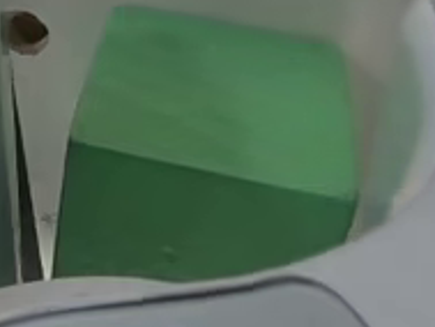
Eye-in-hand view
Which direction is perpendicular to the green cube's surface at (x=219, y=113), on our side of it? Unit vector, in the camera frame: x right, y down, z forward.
(0.21, -0.76, -0.62)
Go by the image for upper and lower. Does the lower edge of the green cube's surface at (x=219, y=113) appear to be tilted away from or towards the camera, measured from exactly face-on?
towards
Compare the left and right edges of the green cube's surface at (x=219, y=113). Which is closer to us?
left
